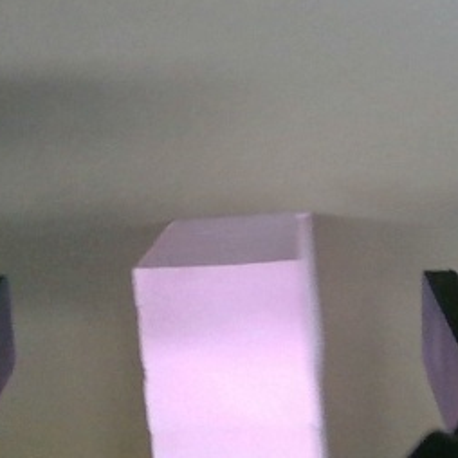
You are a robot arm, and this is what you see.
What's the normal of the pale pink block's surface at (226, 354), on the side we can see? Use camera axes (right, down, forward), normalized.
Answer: [-0.13, 0.29, -0.95]
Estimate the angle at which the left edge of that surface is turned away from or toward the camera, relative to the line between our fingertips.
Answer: away by 5 degrees
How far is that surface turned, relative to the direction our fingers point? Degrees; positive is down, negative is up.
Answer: -6
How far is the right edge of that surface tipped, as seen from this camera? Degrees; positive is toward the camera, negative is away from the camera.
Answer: 9
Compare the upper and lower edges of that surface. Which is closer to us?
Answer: upper
